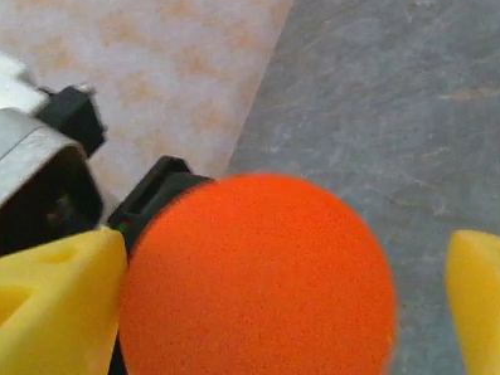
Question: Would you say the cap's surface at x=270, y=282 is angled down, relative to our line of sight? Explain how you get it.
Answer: Normal (right, down, forward): [-0.05, -0.38, -0.92]
Result: No.

